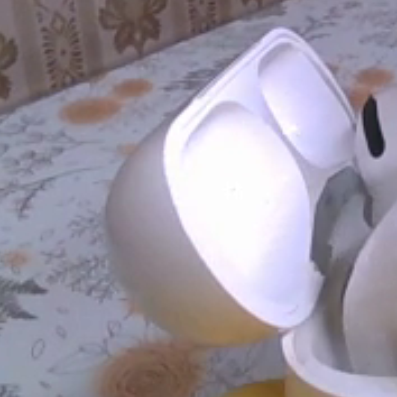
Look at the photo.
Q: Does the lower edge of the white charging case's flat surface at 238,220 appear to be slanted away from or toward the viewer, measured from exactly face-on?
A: Toward
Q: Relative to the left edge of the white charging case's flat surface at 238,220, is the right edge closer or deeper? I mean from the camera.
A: Deeper
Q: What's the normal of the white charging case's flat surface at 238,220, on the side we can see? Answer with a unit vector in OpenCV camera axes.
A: [0.71, -0.40, -0.58]
